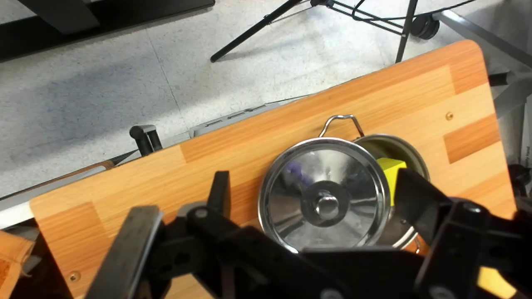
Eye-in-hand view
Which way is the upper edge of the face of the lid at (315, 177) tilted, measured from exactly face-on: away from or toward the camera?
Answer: Toward.
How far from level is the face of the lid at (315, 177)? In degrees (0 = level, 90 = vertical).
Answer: 17°.
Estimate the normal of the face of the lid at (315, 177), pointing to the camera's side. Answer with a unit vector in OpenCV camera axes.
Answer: (-0.05, 0.07, -1.00)
